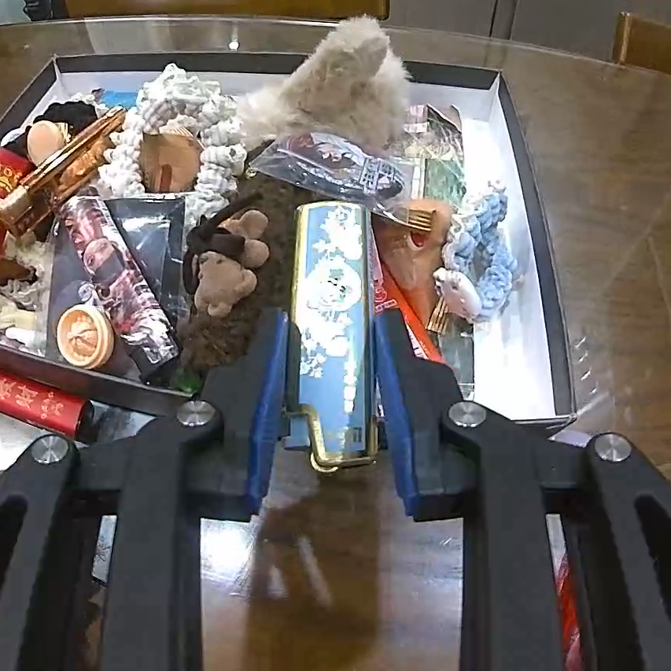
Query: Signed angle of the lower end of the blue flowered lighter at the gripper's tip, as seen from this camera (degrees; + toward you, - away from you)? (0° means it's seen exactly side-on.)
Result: 23
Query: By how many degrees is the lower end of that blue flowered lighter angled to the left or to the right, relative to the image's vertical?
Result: 0 degrees
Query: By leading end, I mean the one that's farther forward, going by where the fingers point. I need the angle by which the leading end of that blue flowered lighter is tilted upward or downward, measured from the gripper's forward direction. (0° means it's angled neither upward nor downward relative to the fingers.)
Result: Upward by 37 degrees
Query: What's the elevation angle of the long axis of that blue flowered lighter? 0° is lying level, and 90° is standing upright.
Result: 4 degrees
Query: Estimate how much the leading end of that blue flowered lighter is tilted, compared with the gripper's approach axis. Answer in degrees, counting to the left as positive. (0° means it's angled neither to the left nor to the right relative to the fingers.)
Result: 0
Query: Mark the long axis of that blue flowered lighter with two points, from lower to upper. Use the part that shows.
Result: column 332, row 471 and column 332, row 201
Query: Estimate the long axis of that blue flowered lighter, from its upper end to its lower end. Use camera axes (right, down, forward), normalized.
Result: (0.00, 0.93, -0.36)
